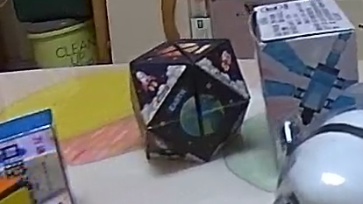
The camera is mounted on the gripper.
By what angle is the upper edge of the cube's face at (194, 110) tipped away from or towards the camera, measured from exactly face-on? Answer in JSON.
{"direction": "towards", "degrees": 14}
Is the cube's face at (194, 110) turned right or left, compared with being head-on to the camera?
Right
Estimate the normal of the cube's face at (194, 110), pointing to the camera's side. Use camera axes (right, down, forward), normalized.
[0.19, 0.22, -0.96]
